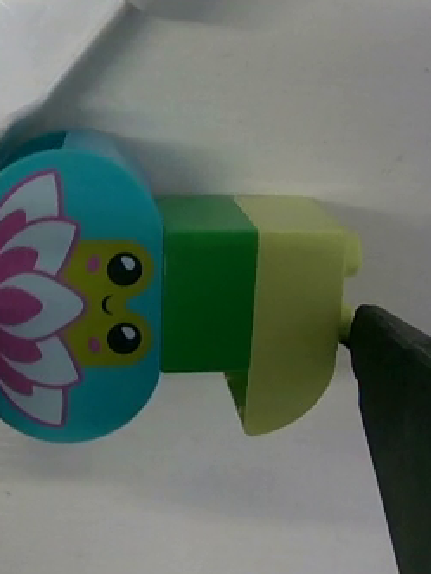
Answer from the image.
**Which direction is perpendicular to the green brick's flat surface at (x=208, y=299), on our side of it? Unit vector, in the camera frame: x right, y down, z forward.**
(0.21, 0.30, -0.93)

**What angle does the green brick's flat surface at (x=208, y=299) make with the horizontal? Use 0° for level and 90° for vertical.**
9 degrees

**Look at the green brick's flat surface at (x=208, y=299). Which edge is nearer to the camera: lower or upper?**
Upper

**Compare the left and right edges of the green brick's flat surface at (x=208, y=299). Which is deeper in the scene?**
Right

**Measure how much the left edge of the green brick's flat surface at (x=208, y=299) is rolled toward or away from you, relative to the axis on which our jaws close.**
10 degrees toward

